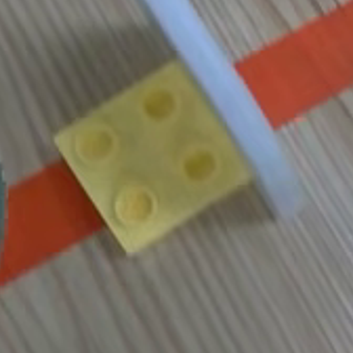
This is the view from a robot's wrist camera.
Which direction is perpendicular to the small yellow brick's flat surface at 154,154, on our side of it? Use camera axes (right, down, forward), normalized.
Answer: x=-0.13, y=-0.04, z=-0.99
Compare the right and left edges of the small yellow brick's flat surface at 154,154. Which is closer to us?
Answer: right
